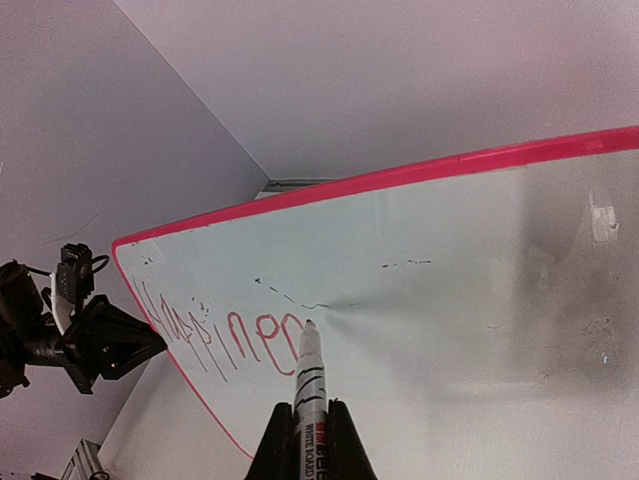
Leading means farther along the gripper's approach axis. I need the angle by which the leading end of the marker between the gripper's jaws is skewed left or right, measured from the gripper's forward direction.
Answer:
0 degrees
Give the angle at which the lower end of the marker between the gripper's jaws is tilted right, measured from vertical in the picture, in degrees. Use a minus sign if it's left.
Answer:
0
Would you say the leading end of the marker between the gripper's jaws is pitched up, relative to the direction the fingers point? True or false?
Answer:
false
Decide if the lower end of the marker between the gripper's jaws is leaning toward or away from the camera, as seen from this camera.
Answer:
toward
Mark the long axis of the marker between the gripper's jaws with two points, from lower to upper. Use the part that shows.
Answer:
(x=310, y=479) and (x=311, y=320)
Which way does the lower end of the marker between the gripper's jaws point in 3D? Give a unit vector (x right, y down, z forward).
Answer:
(0.02, 0.17, -0.98)
